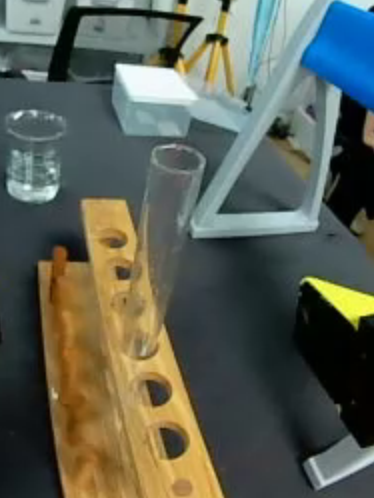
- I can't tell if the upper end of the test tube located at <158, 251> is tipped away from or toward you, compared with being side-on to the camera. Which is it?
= Toward.
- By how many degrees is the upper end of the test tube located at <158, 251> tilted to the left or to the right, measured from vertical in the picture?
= Right by 12 degrees.
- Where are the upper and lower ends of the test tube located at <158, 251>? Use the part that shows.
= <181, 144> and <134, 357>
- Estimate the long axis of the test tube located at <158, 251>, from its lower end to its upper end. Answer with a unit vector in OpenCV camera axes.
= x=0.19, y=-0.70, z=-0.69
